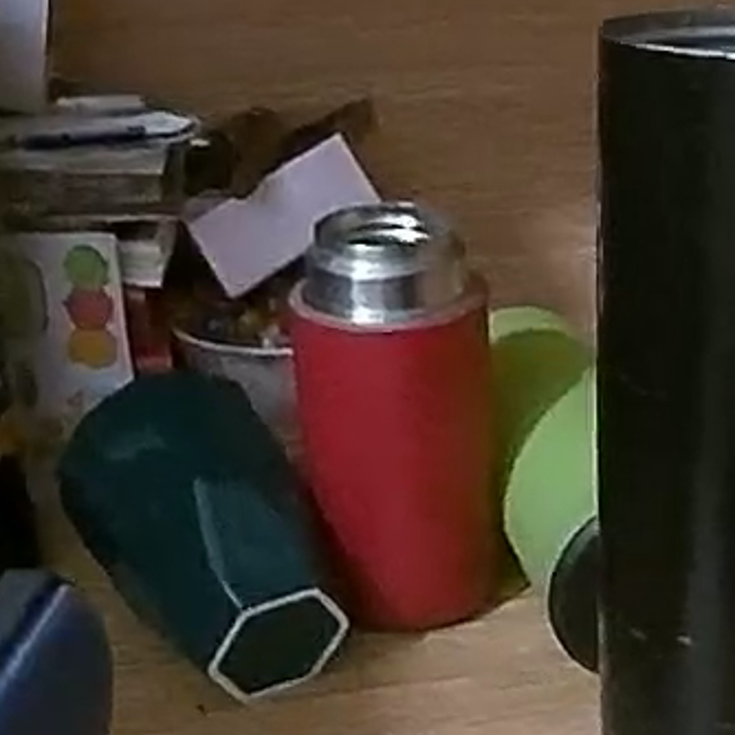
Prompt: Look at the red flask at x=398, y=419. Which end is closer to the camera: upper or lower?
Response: The upper end

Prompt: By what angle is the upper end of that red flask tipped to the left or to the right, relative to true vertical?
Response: 3° to the left

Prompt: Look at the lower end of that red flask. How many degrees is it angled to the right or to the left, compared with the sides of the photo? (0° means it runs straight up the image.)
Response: 7° to the right

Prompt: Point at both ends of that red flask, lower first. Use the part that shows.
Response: x=425, y=634 and x=375, y=203

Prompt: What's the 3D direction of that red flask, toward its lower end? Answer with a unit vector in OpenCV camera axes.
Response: x=0.10, y=0.94, z=0.33

